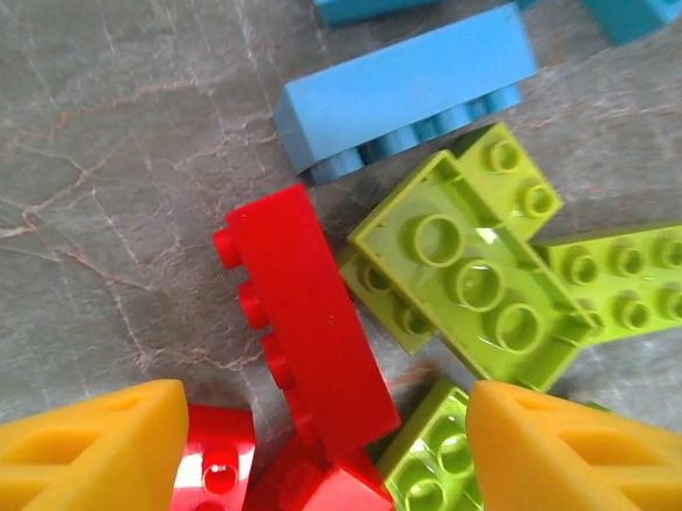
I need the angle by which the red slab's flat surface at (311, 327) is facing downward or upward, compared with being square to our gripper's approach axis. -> 24 degrees up
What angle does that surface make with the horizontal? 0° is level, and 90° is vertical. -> 2 degrees
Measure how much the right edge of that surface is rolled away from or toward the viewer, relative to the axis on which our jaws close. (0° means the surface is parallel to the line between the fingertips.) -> 11 degrees away
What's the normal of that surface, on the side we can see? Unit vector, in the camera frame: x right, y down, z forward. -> (0.21, 0.07, -0.98)
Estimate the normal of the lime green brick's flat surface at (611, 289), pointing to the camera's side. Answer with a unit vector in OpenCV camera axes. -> (0.25, 0.05, -0.97)
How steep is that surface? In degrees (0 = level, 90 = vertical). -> 1 degree
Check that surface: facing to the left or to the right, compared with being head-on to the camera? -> right
